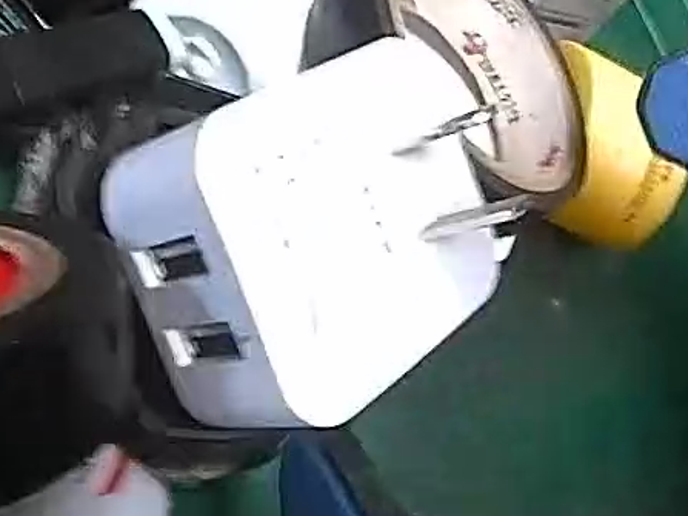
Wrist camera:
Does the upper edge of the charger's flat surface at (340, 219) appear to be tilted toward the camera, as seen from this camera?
no
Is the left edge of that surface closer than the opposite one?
yes
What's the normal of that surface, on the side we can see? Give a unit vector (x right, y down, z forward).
x=0.68, y=-0.16, z=-0.71
